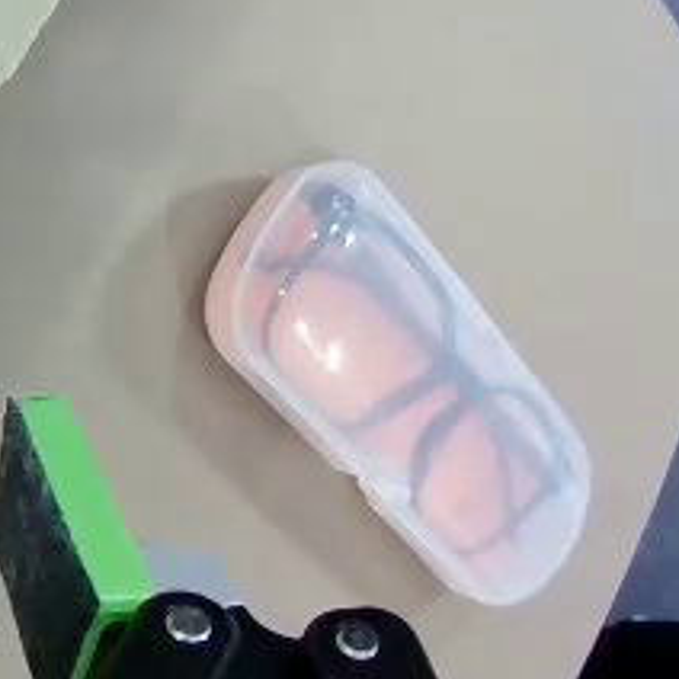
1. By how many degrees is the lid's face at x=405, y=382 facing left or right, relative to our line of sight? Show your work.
Normal (right, down, forward): [0.67, 0.12, -0.73]
Result: 46 degrees right
